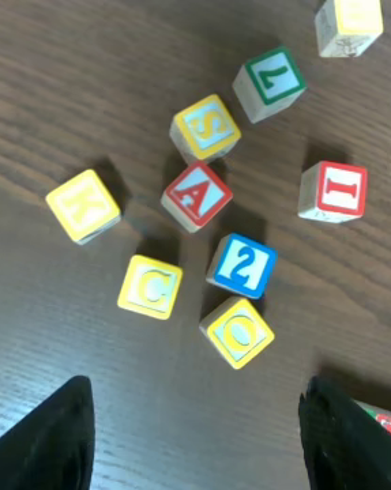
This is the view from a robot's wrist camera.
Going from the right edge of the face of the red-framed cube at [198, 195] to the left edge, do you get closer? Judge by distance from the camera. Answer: yes
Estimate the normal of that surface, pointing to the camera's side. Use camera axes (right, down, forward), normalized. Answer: x=0.14, y=-0.07, z=-0.99
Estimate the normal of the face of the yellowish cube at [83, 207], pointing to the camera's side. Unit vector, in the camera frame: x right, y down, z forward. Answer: x=0.14, y=-0.05, z=-0.99
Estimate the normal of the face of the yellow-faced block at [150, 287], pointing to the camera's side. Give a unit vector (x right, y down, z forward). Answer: x=0.14, y=-0.05, z=-0.99
